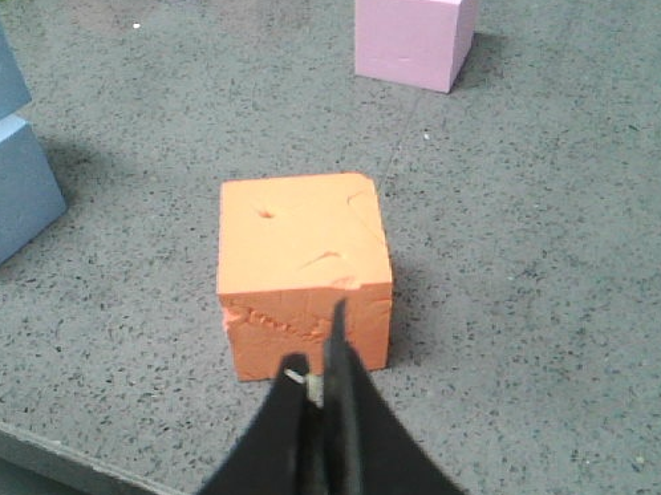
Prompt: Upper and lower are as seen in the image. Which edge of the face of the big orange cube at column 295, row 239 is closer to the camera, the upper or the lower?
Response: The lower edge.

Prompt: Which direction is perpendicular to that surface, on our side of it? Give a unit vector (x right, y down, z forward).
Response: (0.00, -0.67, -0.75)

